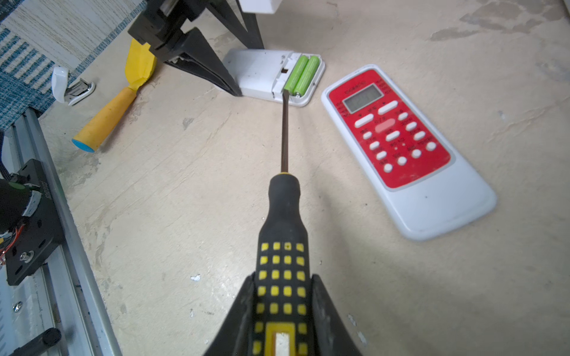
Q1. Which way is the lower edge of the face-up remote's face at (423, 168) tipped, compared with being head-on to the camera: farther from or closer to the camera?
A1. Closer to the camera.

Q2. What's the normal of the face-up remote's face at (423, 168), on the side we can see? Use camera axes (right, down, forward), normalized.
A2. x=-0.32, y=-0.36, z=-0.88

